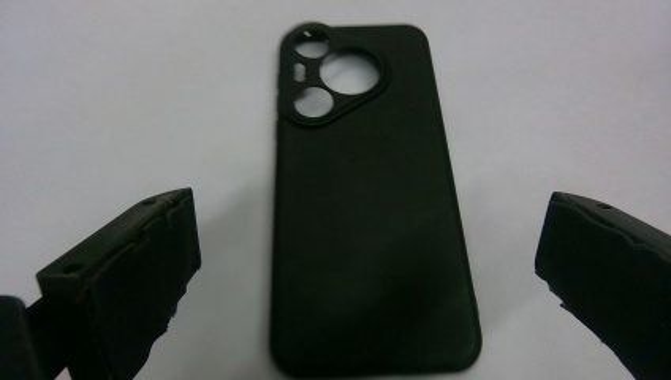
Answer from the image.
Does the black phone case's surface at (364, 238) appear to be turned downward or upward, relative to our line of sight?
up
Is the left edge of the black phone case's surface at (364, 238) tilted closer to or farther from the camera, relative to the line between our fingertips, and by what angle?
farther by 1 degree
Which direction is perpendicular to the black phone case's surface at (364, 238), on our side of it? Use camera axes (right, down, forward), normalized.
[-0.03, -0.34, -0.94]
